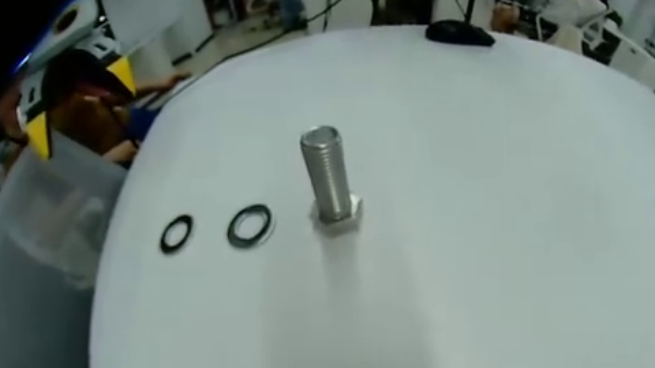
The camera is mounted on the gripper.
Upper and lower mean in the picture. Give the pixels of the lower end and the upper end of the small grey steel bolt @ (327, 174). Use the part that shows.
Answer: (339, 221) and (317, 127)
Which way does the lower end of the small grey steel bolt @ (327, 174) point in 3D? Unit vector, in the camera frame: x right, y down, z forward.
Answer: x=0.18, y=0.70, z=0.69
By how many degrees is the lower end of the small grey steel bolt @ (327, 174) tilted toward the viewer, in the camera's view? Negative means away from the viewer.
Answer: -43
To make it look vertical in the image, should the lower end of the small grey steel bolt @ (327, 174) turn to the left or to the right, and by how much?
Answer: turn it to the left by 13°
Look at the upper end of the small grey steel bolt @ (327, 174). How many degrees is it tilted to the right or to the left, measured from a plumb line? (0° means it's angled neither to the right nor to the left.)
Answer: 0°
